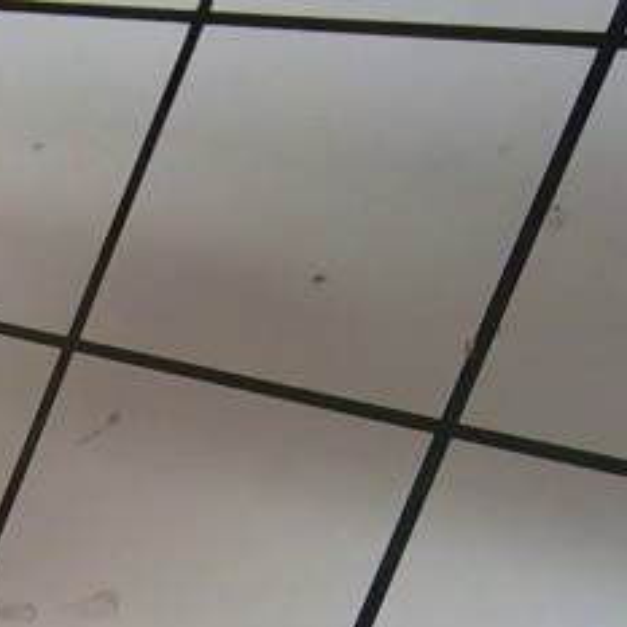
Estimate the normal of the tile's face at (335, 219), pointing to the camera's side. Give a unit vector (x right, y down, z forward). x=-0.03, y=-0.39, z=-0.92
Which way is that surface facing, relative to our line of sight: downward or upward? upward
